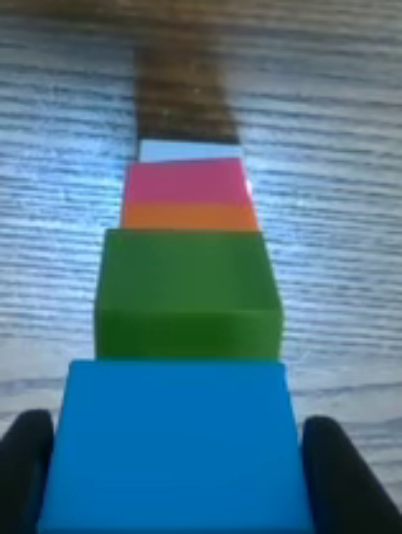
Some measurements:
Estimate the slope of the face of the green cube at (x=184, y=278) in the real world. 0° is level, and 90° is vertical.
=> 85°.
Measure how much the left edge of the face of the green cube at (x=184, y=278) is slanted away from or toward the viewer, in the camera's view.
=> 1° toward the viewer.
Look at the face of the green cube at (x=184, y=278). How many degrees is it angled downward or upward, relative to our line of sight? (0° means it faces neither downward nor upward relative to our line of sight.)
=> 59° upward.
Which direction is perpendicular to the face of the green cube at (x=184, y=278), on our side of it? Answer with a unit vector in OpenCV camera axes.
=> [0.02, -0.87, -0.50]
